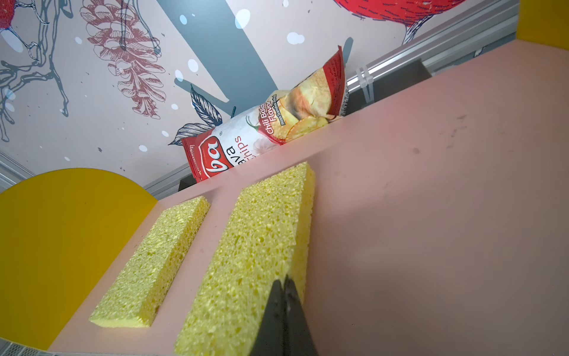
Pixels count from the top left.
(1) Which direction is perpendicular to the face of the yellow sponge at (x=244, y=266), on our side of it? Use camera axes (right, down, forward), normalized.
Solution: x=-0.51, y=-0.69, z=-0.51
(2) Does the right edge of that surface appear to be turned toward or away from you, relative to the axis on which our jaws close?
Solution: Toward me
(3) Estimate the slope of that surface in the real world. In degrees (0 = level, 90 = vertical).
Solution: 2°
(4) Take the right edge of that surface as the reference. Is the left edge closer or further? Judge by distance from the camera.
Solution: Further
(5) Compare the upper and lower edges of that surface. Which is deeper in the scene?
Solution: The upper edge
